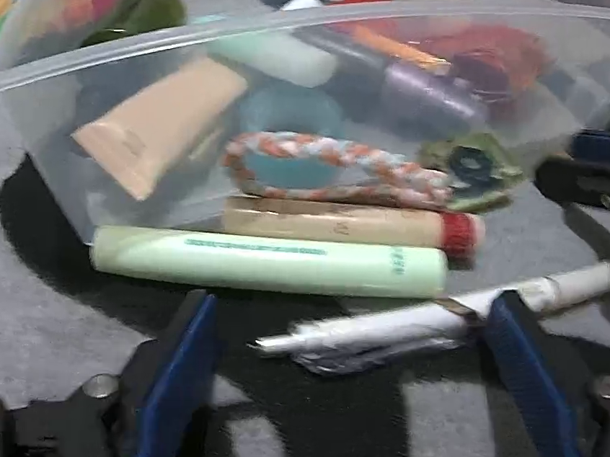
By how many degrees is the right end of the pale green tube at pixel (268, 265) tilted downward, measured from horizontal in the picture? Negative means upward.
5

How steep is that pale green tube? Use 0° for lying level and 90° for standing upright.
0 degrees.

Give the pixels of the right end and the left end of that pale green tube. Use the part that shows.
(446, 276) and (91, 244)

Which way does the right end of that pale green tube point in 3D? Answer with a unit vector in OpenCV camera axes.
x=1.00, y=0.08, z=-0.01

